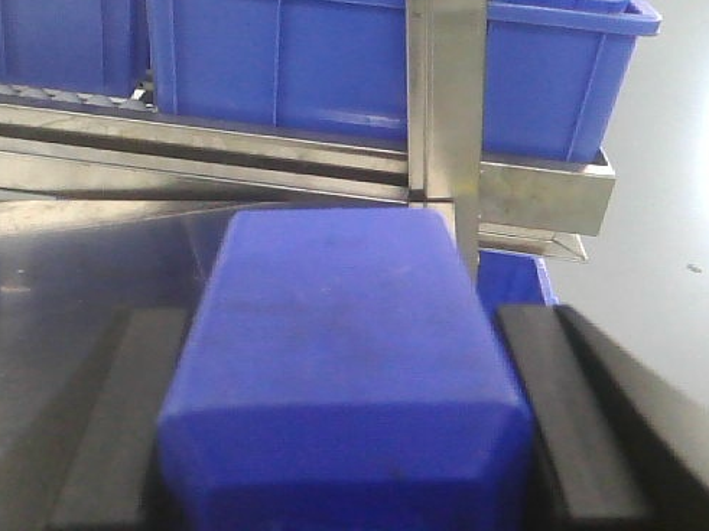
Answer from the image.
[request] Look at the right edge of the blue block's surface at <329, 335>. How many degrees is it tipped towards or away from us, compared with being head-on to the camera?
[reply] towards us by 4 deg
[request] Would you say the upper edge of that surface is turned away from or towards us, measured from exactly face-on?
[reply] away from us
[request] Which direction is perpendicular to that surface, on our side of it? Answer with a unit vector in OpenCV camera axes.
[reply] (-0.03, -0.87, -0.49)
